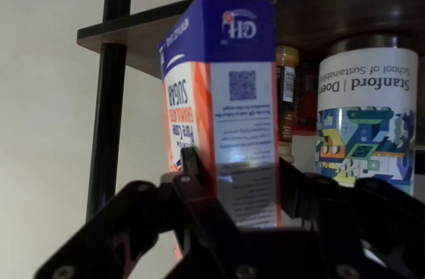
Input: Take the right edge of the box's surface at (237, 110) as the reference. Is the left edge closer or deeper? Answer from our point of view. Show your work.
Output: Normal (right, down, forward): (0.33, 0.07, -0.94)
Result: Closer
